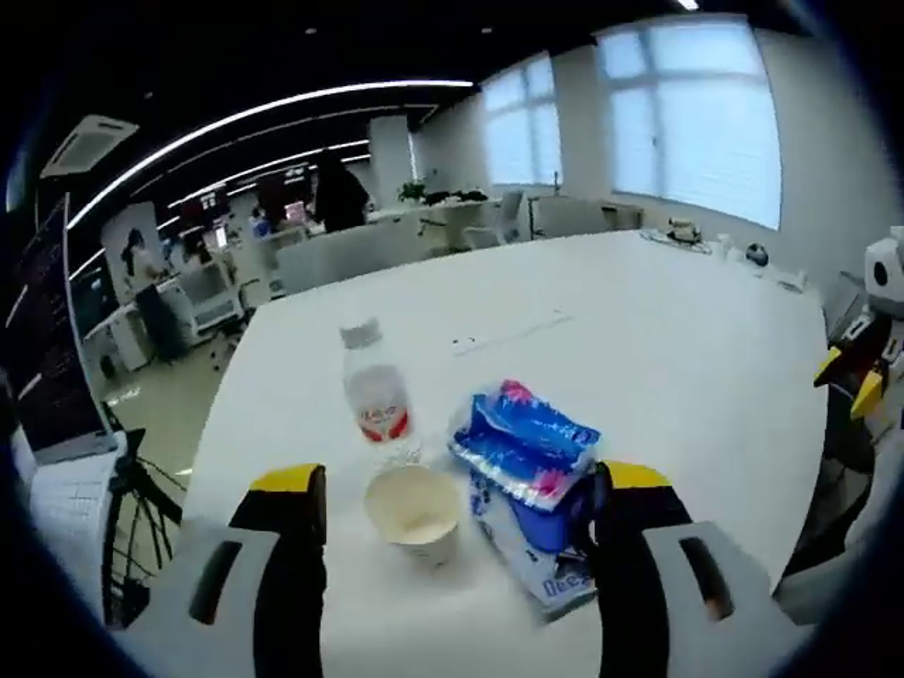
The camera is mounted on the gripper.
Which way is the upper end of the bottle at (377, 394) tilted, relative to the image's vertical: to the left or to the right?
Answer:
Left.
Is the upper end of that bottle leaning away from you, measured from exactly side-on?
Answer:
Nope.
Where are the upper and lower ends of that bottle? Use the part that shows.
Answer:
(356, 322) and (401, 464)
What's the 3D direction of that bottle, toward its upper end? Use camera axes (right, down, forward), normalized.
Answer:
x=-0.16, y=-0.92, z=-0.34
